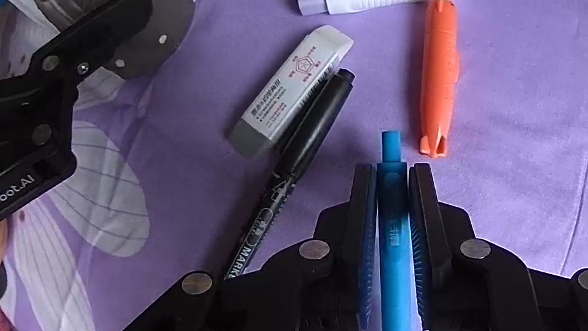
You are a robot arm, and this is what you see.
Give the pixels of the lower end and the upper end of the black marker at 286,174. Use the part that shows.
229,280 and 346,69
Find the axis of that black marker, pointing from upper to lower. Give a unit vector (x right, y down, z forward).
x=-0.49, y=0.87, z=0.03
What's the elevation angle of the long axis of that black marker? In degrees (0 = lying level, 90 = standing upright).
2 deg.
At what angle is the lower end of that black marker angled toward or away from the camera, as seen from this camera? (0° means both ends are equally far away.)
4 deg away.
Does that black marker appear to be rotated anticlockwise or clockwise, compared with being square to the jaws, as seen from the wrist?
Clockwise.
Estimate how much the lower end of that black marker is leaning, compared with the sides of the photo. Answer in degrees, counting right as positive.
-29
